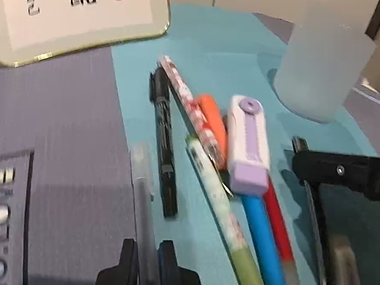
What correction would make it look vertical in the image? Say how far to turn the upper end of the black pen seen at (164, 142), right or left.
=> turn it right by 5°
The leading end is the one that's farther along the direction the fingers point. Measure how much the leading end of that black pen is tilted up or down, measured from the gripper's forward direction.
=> up by 43°
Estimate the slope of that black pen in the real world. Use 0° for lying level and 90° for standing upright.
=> 2°
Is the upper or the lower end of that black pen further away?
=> upper
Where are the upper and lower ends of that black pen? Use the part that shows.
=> (158, 67) and (170, 217)
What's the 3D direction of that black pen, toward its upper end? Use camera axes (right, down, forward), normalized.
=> [-0.12, -0.76, 0.64]
